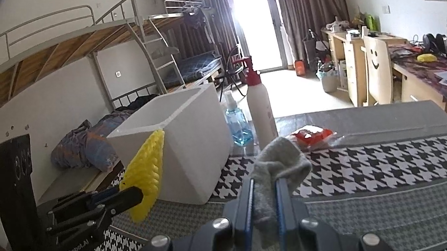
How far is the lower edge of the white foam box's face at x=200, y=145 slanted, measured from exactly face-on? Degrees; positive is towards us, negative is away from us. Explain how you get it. Normal (right, down, forward): [0.88, -0.08, -0.46]
Result: 4
